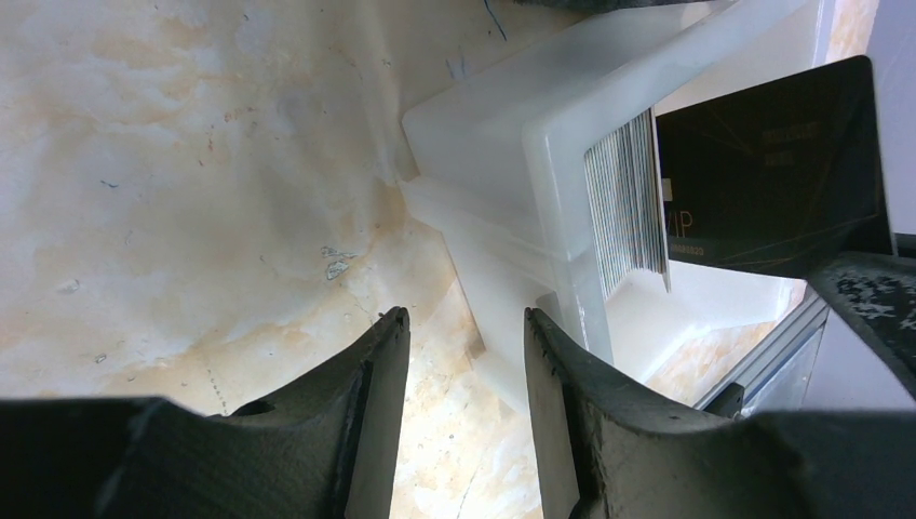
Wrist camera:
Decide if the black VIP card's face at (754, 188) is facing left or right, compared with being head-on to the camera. left
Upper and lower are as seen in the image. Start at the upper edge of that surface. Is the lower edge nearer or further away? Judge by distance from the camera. further away
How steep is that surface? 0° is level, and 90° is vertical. 89 degrees
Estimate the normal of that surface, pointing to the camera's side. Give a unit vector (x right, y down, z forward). (-0.81, 0.33, -0.48)
